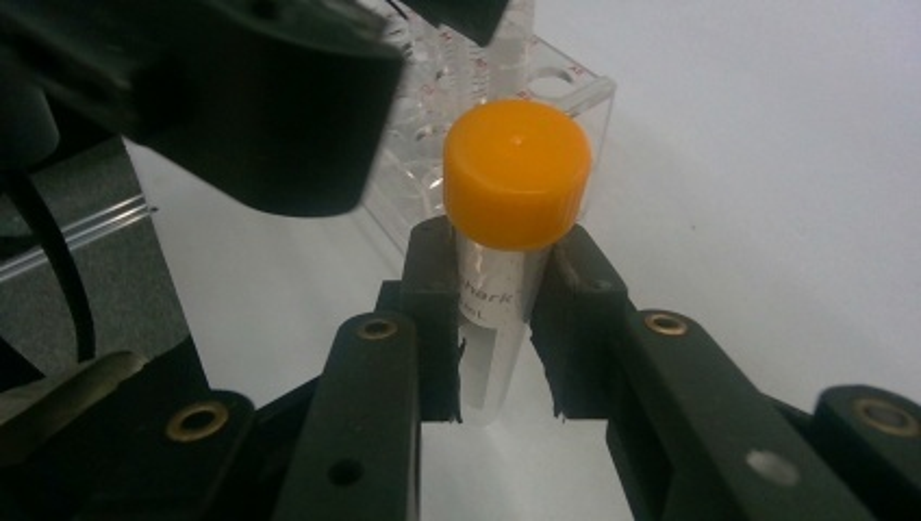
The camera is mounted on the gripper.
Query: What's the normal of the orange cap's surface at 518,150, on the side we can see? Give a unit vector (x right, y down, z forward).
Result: (0.01, -0.47, -0.88)
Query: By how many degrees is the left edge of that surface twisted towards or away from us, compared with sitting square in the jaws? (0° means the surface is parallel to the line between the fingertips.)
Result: 0 deg
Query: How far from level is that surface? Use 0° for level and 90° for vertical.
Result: 7 deg
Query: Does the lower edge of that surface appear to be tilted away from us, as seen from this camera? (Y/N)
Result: N
